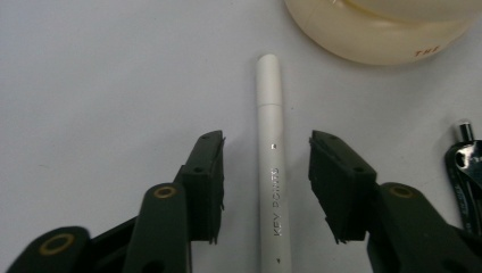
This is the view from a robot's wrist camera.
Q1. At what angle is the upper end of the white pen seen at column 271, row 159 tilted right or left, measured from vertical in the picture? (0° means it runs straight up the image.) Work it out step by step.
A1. Ends: upper column 266, row 55; lower column 276, row 272
Result: Left by 3°.

